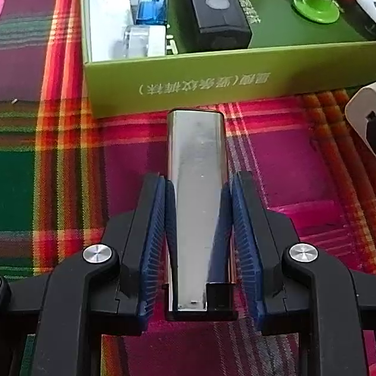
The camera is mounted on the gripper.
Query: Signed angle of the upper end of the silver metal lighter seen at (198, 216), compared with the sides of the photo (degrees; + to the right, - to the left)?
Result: -2
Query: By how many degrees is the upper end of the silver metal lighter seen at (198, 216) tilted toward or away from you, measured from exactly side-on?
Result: 22 deg away
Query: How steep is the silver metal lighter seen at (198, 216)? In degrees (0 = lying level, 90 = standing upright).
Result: 0 deg
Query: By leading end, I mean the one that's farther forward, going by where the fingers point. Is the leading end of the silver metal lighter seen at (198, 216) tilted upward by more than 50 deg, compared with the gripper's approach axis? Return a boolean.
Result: false
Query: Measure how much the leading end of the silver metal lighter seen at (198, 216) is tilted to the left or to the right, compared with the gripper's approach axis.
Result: 2 deg left
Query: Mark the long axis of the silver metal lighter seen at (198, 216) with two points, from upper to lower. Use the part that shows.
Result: (194, 109) and (202, 322)
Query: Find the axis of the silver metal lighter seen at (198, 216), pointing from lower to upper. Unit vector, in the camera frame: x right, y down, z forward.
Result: (-0.02, -0.91, 0.41)
